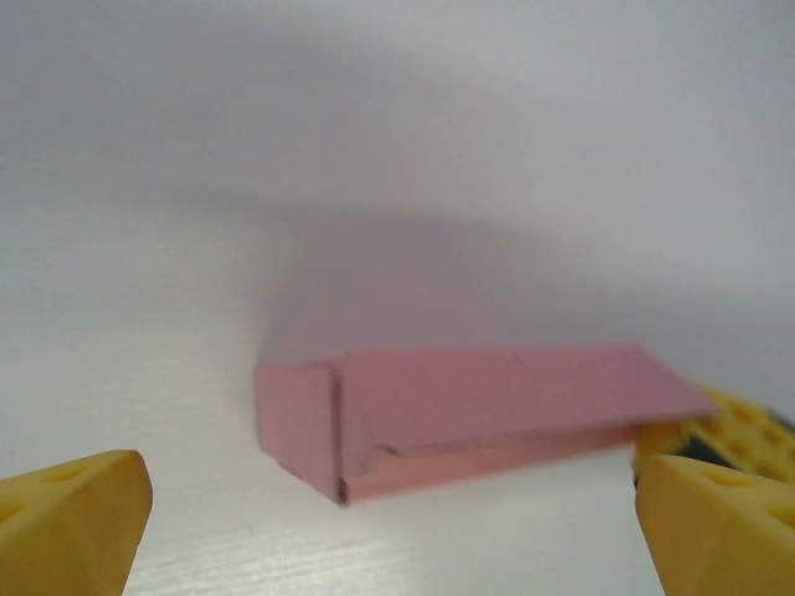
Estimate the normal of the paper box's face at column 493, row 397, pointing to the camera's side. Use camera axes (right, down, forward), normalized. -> x=0.29, y=-0.84, z=-0.46
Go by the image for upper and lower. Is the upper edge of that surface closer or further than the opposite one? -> Further
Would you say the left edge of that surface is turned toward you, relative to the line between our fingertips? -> Yes
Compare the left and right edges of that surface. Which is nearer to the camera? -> The left edge
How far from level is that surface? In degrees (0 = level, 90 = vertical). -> 54°
